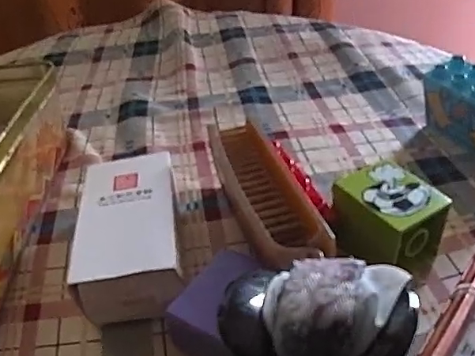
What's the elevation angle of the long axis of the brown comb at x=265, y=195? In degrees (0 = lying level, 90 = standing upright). 1 deg
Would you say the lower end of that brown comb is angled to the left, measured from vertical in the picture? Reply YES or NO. NO
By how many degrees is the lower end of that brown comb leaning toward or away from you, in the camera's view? 51 deg toward me
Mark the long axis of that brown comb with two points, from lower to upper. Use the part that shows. x=312, y=270 and x=219, y=119
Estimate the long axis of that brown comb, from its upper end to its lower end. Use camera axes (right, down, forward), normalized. [0.30, 0.53, -0.79]
